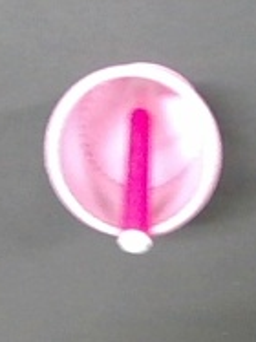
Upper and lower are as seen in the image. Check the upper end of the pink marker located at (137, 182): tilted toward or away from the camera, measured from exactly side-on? away
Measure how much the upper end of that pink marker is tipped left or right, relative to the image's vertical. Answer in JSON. {"direction": "right", "degrees": 3}
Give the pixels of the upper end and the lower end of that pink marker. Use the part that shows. (141, 108) and (134, 252)
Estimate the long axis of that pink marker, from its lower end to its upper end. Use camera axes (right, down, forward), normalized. x=0.04, y=-0.67, z=0.74
